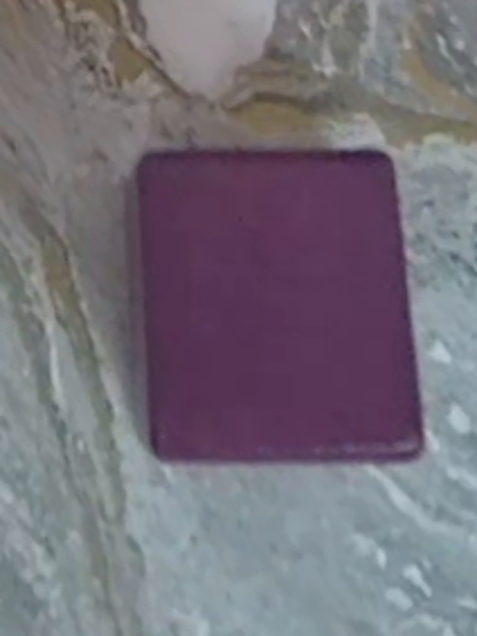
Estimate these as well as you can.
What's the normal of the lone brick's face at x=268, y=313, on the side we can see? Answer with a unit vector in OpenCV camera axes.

(0.11, -0.02, -0.99)

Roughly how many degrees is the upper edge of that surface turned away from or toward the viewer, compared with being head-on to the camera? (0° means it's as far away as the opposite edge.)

Away by 1 deg

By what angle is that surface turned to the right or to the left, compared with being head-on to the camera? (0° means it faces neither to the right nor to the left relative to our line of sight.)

Right by 7 deg

